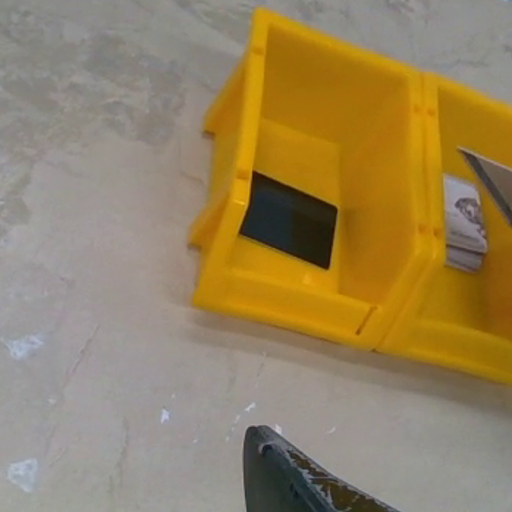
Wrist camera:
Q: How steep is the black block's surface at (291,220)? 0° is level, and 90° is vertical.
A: 0 deg.
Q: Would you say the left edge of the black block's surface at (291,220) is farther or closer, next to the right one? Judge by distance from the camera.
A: Closer.
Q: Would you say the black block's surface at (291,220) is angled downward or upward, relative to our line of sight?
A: Up.
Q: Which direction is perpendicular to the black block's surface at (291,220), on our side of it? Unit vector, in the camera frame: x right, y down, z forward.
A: (0.44, -0.43, -0.79)
